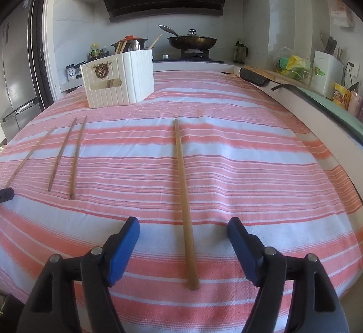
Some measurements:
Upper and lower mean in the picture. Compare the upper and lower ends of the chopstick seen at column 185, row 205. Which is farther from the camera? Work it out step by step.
Ends: upper column 176, row 119; lower column 194, row 290
Axis, lower to upper (right, down, forward): x=-0.07, y=-0.65, z=0.75
Result: The upper end.
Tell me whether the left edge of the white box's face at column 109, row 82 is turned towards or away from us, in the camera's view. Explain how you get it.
Normal (right, down, forward): x=-0.19, y=0.67, z=-0.72
Result: Away from us.
